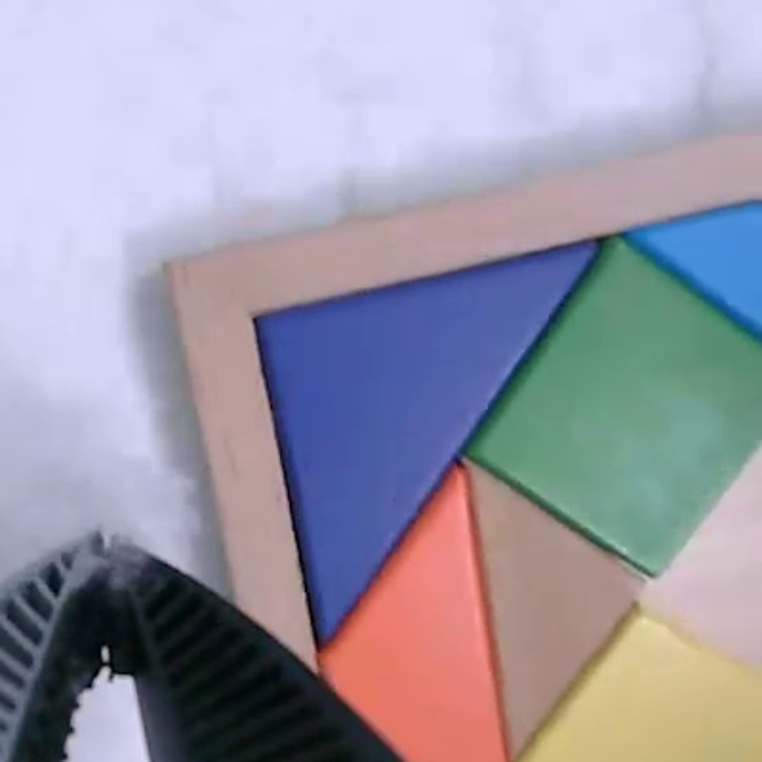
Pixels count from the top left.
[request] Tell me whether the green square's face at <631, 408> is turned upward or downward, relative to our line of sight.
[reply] down
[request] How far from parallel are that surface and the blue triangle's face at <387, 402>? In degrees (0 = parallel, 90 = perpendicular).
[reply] 4 deg
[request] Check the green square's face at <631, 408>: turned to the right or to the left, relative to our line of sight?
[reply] right
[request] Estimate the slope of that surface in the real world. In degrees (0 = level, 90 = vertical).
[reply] 4 deg
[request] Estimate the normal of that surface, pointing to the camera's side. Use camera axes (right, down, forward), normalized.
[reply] x=0.32, y=0.23, z=-0.92
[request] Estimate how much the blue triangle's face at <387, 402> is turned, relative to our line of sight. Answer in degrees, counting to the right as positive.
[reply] 17
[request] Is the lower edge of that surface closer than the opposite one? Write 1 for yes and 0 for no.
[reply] 0
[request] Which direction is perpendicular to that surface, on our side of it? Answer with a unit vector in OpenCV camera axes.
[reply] x=0.29, y=0.17, z=-0.94
